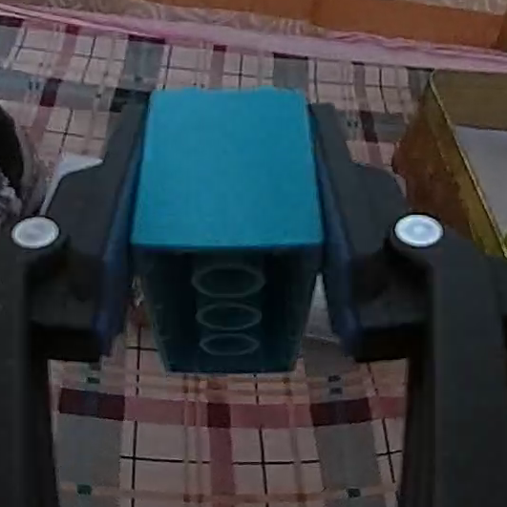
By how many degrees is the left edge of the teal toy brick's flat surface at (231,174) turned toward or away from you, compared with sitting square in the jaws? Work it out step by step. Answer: Normal (right, down, forward): (-0.01, -0.50, -0.87)
Line between the fingertips: (1.00, -0.01, 0.06)
Result: 3° away
